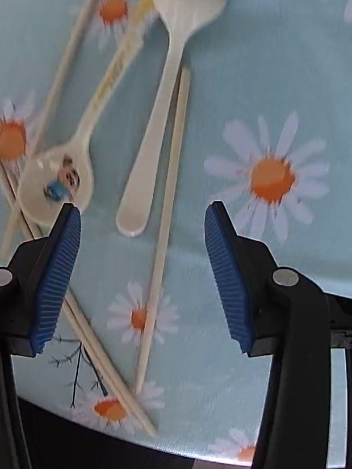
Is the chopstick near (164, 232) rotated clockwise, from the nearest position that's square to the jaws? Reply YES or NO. YES
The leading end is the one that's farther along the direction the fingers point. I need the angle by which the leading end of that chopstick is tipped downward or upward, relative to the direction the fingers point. 70° upward
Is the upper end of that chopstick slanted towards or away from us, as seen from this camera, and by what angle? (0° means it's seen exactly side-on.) 14° towards us
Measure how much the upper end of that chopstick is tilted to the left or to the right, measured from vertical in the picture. 9° to the right
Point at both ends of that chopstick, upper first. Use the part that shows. (186, 67) and (136, 393)
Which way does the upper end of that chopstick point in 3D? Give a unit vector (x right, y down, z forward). x=0.14, y=-0.97, z=-0.20
